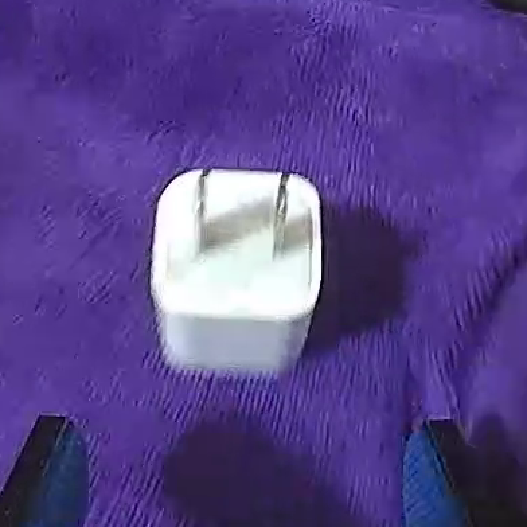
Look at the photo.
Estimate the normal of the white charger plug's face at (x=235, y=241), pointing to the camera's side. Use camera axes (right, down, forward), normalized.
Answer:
x=0.02, y=-0.39, z=-0.92
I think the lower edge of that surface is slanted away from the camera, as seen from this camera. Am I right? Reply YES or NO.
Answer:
NO
